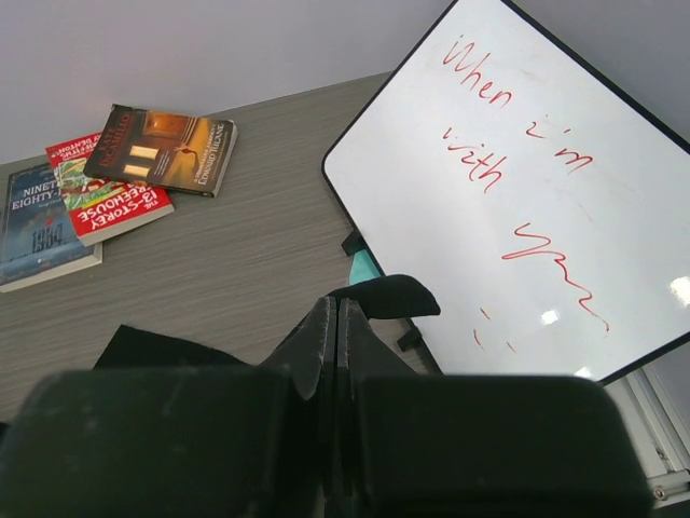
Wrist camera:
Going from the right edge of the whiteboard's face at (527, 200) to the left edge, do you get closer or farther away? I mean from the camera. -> farther away
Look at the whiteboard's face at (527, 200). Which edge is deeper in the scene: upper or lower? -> the upper edge
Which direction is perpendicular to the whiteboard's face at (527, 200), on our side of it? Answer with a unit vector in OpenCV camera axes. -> (-0.65, -0.10, -0.75)
